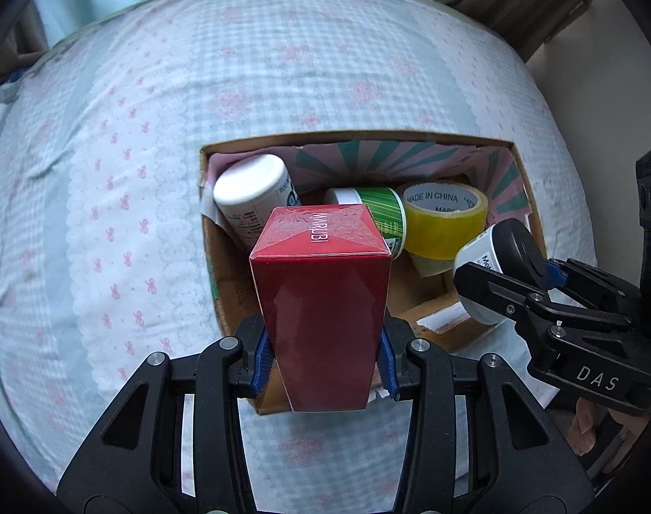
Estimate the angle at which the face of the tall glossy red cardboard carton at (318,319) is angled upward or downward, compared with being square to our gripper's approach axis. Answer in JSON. {"direction": "down", "degrees": 7}
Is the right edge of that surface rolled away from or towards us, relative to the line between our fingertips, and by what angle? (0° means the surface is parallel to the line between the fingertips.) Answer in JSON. {"direction": "towards", "degrees": 1}
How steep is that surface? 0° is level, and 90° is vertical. 34 deg
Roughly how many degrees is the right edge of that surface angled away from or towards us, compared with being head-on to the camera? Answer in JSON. {"direction": "towards", "degrees": 2}
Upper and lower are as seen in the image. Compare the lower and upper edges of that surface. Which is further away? lower
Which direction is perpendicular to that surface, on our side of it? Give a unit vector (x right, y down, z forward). x=0.00, y=0.45, z=-0.89
